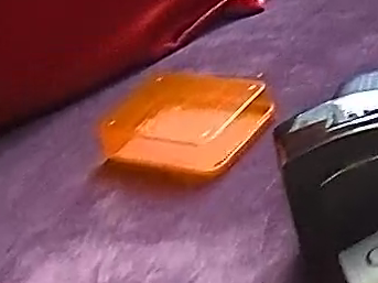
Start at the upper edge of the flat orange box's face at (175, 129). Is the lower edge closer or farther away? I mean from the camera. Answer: closer
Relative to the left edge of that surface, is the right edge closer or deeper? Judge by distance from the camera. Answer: closer
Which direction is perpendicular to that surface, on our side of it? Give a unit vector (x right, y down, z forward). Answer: [-0.44, -0.65, -0.62]
